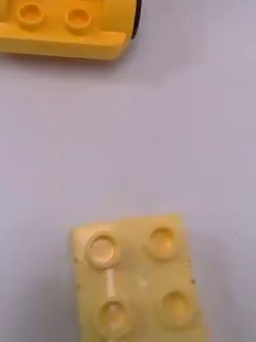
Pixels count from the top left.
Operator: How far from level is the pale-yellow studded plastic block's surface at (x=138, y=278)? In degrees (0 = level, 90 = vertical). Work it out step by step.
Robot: Normal (right, down, forward): [0.22, -0.26, -0.94]
Up: [0.17, -0.28, -0.94]
Result: 3°
